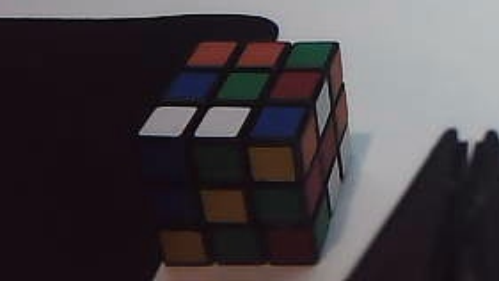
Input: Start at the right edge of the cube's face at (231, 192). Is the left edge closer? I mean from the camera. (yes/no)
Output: no
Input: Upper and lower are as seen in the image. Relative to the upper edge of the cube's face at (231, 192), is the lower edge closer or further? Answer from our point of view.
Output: further
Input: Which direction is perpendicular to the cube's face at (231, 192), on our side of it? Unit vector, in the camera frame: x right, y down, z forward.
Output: [-0.30, 0.64, -0.71]
